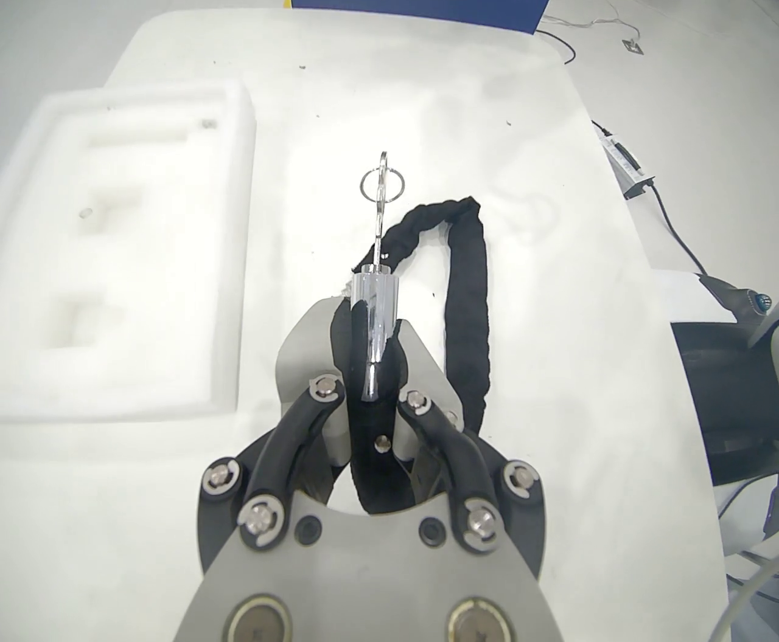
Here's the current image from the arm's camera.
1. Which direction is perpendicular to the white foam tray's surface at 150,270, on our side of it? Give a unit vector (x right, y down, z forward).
(0.06, -0.36, -0.93)
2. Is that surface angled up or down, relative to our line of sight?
up
